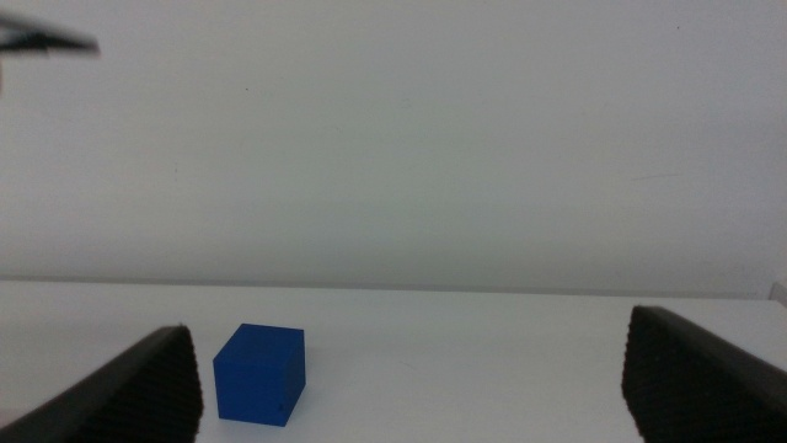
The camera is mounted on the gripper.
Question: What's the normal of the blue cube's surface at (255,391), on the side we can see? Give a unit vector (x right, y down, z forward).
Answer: (-0.18, 0.19, -0.96)

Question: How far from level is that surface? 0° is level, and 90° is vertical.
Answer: 82 degrees

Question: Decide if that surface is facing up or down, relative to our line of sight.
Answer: Down

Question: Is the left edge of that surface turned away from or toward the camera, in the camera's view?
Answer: Away

